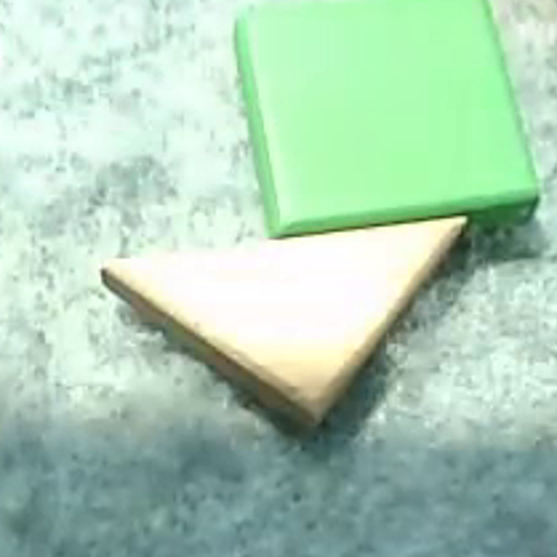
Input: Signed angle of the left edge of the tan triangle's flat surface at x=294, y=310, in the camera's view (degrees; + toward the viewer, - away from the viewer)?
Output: 6
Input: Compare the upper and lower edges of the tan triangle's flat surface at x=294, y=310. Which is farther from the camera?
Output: the upper edge
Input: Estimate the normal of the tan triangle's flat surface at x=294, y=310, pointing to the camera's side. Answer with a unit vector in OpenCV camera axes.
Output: [0.08, -0.43, -0.90]
